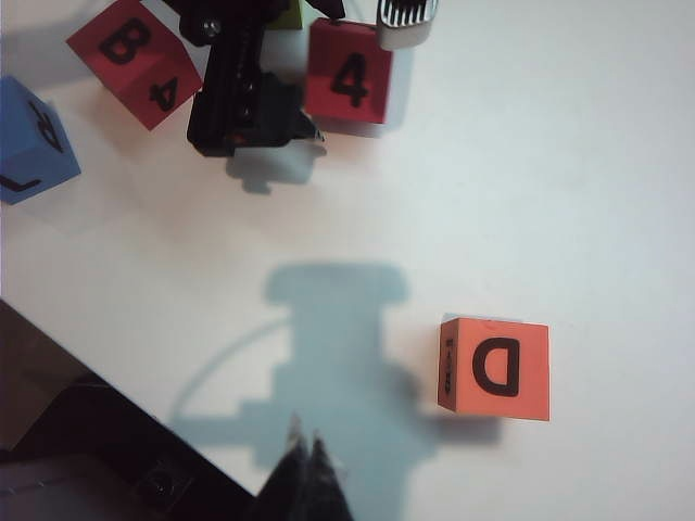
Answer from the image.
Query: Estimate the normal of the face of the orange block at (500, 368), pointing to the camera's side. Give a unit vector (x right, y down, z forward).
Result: (0.01, -0.20, -0.98)
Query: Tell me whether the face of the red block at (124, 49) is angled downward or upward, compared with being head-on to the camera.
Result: Upward.
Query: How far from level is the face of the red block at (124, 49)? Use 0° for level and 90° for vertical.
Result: 2°.
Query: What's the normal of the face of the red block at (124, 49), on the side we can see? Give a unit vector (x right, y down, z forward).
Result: (0.03, -0.19, -0.98)
